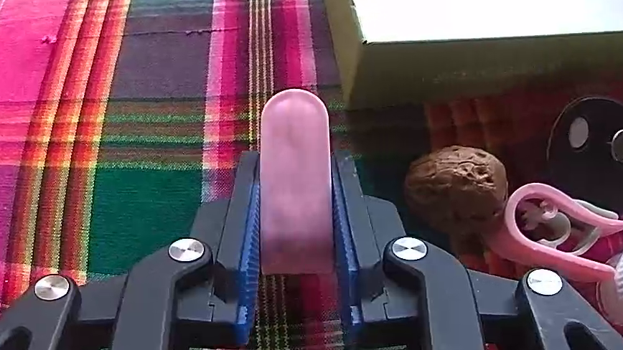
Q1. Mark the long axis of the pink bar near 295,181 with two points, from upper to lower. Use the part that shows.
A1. 294,89 and 297,274

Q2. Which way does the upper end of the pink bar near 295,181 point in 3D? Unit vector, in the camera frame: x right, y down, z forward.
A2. x=-0.03, y=-0.97, z=0.22

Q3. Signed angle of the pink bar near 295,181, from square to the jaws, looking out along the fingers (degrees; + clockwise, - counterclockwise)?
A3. -1

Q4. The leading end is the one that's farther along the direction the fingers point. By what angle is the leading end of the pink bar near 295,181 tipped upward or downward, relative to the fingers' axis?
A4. 46 degrees up

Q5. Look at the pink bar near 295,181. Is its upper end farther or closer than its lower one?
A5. Farther

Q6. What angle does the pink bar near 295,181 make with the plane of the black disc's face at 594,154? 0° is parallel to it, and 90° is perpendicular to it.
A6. 20 degrees

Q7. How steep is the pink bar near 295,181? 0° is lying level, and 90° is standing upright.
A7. 9 degrees

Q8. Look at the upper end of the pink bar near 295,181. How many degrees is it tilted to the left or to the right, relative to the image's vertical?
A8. 1 degree left

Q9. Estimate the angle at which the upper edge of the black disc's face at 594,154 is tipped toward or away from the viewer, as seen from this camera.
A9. 4 degrees toward

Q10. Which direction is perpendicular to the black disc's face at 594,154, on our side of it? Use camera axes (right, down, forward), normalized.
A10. x=0.00, y=0.12, z=-0.99

